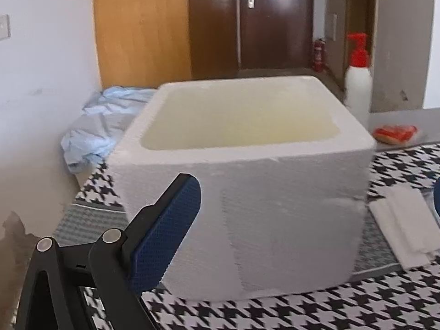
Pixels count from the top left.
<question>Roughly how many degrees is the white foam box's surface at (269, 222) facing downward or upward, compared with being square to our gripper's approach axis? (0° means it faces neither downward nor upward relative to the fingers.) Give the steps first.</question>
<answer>Normal (right, down, forward): x=-0.04, y=0.54, z=-0.84
Fingers: x=0.30, y=-0.50, z=0.82
Result: 4° downward</answer>
